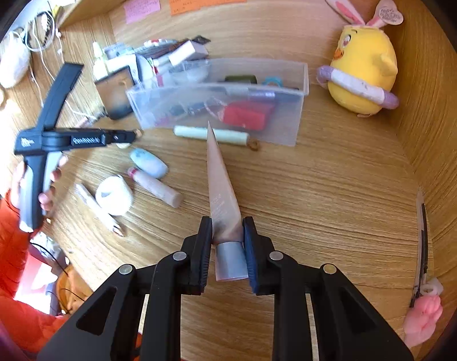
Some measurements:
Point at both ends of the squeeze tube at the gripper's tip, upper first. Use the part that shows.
(209, 124) and (236, 280)
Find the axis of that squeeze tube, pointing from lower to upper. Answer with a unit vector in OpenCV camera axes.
x=-0.15, y=-0.70, z=0.70
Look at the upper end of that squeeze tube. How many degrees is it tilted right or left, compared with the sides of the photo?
10° left
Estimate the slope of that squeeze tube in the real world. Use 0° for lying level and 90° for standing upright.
3°
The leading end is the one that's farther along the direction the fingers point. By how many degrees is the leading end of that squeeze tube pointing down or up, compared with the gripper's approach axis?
30° up
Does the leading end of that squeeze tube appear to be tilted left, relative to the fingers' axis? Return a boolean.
true
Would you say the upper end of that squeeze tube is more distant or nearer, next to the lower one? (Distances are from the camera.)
more distant
